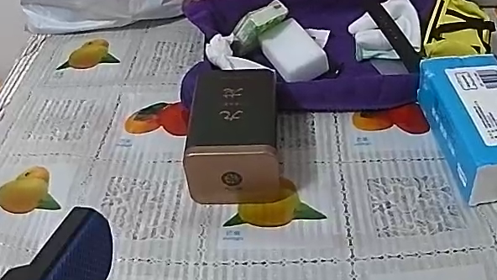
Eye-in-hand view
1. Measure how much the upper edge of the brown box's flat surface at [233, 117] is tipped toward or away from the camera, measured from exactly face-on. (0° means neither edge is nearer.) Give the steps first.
Normal (right, down, forward): (-0.06, -0.73, -0.68)
Result: Away from the camera by 49°
